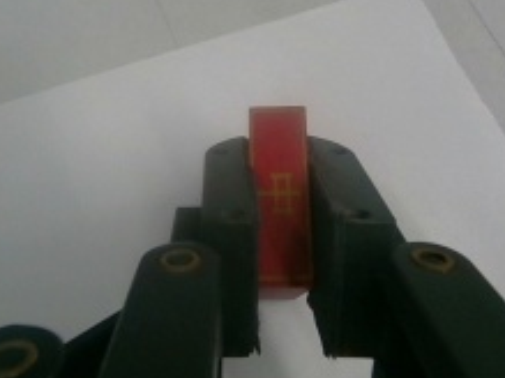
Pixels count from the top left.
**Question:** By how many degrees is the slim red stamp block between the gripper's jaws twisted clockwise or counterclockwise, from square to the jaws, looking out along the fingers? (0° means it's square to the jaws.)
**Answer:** 1 degree counterclockwise

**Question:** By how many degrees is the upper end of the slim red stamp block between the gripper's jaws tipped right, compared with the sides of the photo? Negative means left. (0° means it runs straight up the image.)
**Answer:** -3

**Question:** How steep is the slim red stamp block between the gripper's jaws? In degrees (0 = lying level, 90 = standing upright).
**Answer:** 4 degrees

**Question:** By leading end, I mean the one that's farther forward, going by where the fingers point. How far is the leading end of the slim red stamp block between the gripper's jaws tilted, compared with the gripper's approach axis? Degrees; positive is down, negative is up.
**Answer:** -49

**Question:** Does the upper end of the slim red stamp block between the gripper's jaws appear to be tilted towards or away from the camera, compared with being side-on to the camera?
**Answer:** Away

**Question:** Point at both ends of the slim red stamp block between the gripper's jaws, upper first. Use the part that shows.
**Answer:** (277,106) and (287,287)

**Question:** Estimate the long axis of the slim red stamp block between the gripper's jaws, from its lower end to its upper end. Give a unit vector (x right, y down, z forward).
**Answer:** x=-0.03, y=-0.94, z=0.33

